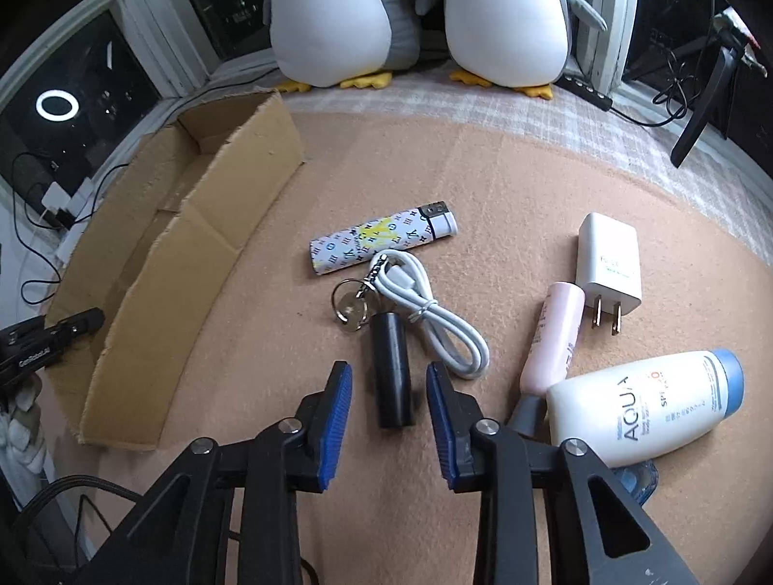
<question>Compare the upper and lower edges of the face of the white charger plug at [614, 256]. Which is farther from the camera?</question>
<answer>Upper.</answer>
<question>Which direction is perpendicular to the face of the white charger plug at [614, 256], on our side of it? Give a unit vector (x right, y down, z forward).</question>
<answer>x=-0.18, y=-0.43, z=-0.88</answer>
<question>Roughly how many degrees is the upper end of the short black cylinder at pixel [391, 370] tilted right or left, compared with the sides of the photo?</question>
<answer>6 deg left.</answer>
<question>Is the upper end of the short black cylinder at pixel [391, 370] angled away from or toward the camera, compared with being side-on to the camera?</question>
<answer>Away.</answer>
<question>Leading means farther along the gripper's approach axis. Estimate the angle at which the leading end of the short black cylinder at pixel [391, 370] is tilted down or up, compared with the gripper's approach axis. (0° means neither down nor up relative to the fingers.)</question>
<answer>52 deg up.</answer>
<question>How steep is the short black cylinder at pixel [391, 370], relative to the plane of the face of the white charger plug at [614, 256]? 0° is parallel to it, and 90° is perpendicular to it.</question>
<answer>4 deg.</answer>
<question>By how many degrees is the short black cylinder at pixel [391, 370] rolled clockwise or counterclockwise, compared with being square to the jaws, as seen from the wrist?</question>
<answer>7 deg counterclockwise.</answer>
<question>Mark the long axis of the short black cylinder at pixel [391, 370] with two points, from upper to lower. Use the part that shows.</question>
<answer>[385, 312] and [397, 427]</answer>
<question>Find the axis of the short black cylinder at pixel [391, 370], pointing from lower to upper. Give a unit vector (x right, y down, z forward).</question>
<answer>x=-0.10, y=-0.92, z=0.39</answer>
